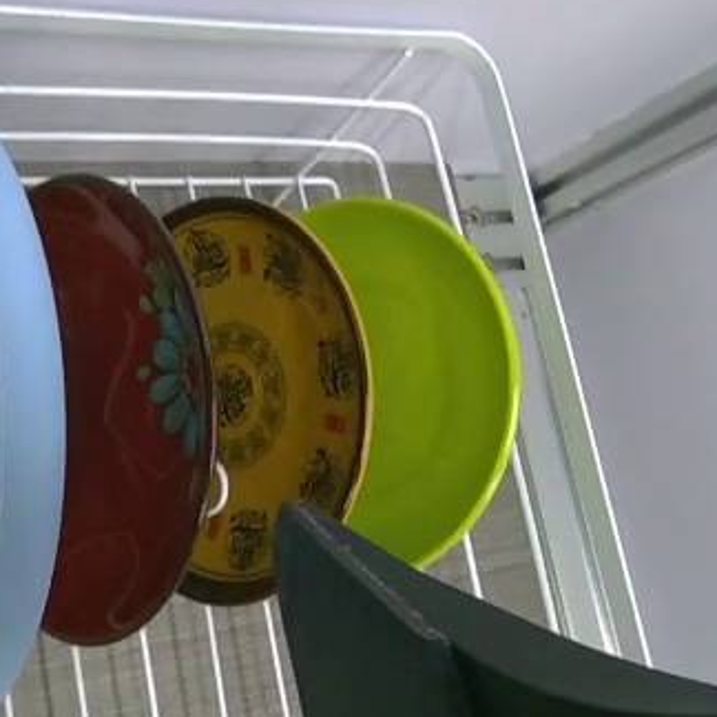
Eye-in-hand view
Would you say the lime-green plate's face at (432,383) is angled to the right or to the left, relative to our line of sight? Left
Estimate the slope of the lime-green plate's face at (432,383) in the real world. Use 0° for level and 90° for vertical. 68°
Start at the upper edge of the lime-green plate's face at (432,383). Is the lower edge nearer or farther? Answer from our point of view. Nearer
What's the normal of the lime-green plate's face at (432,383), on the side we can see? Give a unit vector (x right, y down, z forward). (-0.54, -0.18, -0.82)
